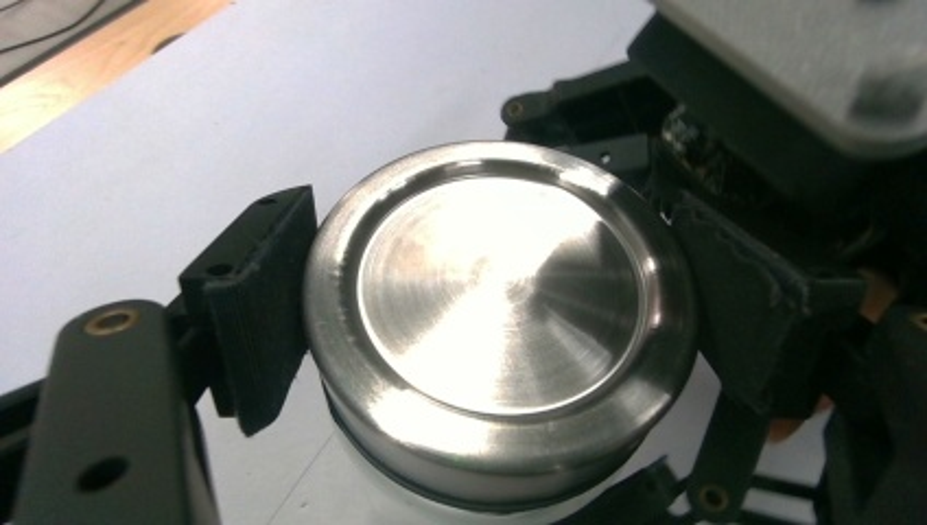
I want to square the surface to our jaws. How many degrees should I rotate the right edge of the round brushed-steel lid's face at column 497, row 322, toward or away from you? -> turn it 2 deg toward me
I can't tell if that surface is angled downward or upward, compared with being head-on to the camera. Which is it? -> up
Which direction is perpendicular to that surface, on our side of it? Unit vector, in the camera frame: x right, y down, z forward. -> x=0.03, y=-0.54, z=-0.84
